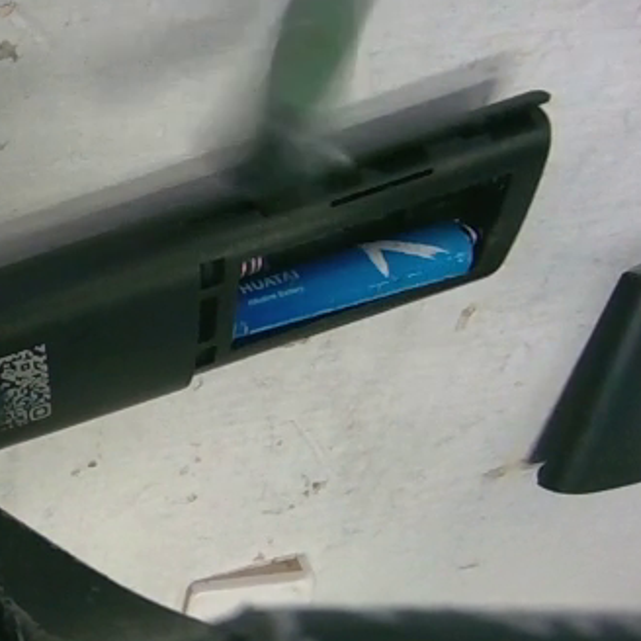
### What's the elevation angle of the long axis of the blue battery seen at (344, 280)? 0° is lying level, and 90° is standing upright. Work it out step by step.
Ends: right (478, 240); left (227, 314)
Axis, left to right (right, down, forward): (0.82, -0.27, 0.51)
Up: (0.56, 0.57, -0.60)
Result: 0°.

